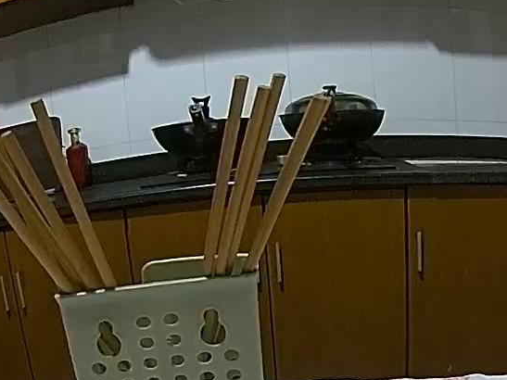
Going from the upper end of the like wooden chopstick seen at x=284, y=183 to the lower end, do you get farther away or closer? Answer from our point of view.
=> Farther away
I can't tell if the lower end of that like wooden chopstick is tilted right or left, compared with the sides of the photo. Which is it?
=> Left
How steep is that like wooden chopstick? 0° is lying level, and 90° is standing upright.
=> 57°
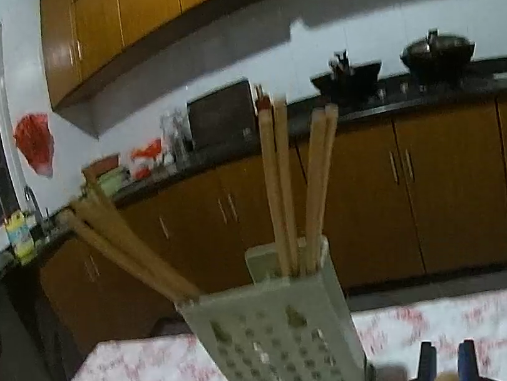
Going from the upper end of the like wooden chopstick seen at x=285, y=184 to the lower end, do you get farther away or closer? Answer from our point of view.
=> Farther away
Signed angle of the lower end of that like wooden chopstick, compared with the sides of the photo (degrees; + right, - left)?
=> 6
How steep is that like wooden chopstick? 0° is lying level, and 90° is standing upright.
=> 66°
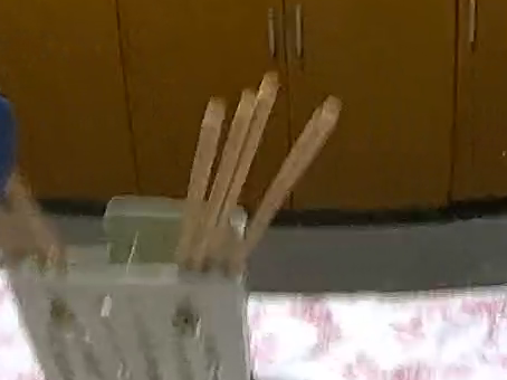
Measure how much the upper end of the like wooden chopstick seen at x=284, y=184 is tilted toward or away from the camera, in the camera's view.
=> 45° toward the camera
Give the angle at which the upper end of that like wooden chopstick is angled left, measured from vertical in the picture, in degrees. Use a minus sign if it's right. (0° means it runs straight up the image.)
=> -32
